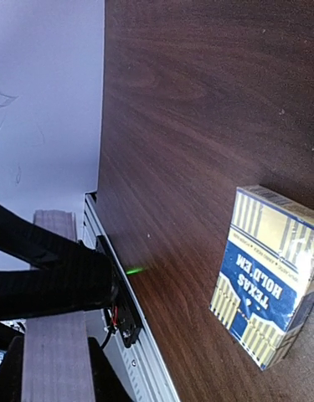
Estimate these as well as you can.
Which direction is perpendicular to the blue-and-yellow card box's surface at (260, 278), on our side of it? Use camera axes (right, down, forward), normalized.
(-0.88, 0.10, -0.47)
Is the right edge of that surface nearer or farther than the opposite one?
nearer
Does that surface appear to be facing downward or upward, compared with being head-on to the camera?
down
